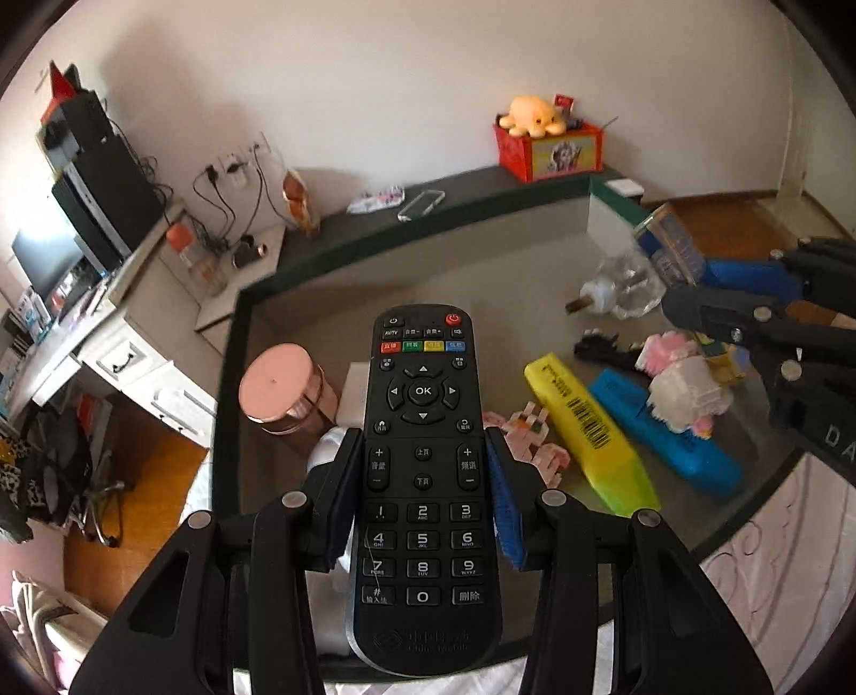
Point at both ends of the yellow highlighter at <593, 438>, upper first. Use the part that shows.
<536, 357> and <645, 520>
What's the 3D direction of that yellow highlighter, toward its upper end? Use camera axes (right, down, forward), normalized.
[-0.33, -0.66, 0.68]
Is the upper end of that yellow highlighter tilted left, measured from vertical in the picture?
yes
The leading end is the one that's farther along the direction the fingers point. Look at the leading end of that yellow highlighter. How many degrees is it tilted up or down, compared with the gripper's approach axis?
29° up
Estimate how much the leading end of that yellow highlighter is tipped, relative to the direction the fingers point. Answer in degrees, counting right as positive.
-20
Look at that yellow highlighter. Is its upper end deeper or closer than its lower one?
deeper
